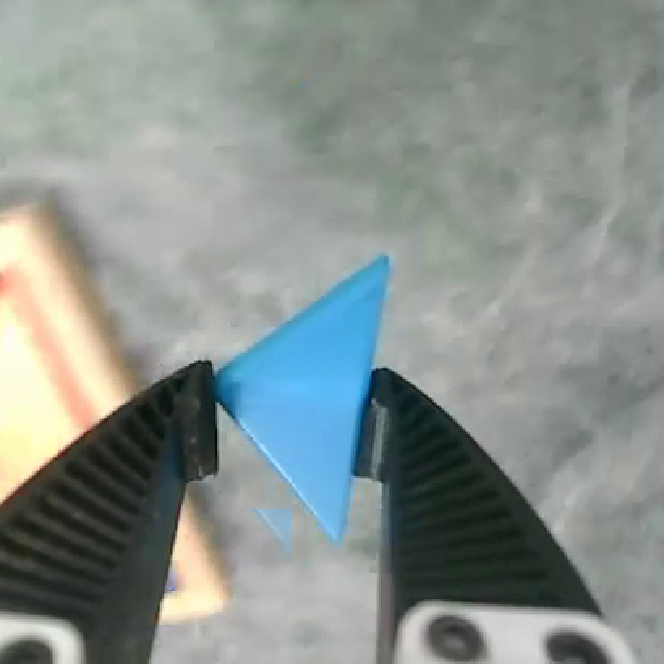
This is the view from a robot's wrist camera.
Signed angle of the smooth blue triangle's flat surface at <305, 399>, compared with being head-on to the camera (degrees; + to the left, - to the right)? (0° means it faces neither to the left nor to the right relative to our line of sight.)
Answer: -1
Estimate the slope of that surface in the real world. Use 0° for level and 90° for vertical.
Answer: 32 degrees
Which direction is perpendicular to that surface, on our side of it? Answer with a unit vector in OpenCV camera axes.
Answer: (0.05, 0.03, -1.00)
